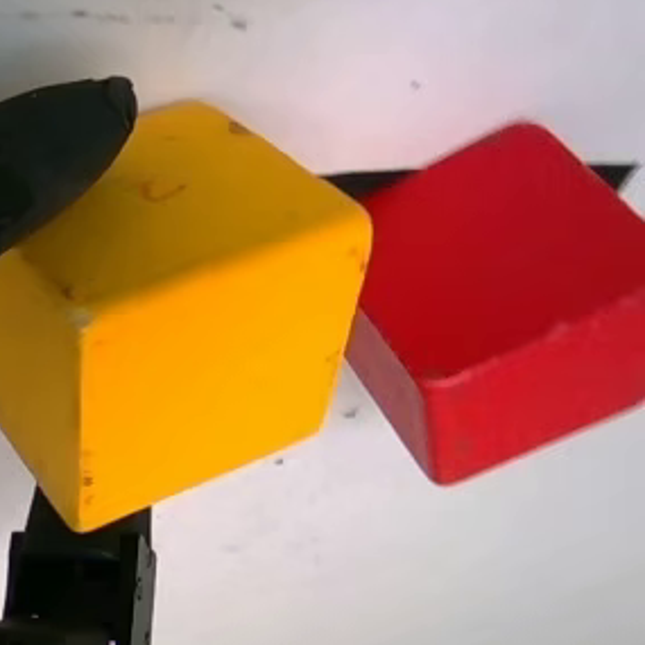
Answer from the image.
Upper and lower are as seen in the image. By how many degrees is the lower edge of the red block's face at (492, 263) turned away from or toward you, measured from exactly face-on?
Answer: toward me by 35 degrees
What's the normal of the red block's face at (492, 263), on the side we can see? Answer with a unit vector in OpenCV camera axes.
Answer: x=-0.14, y=-0.52, z=-0.84
